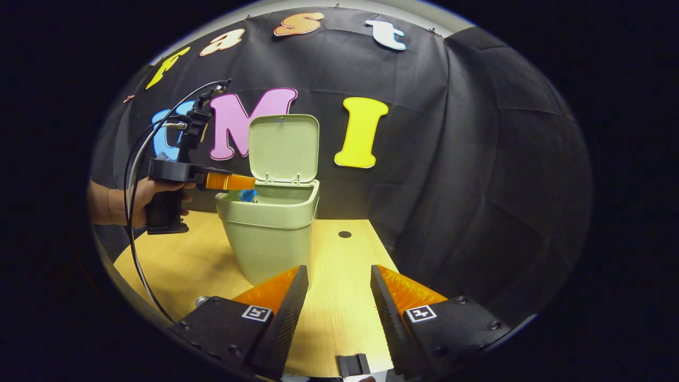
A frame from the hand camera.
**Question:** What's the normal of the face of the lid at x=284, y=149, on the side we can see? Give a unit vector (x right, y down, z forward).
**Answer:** (0.02, 0.38, -0.93)

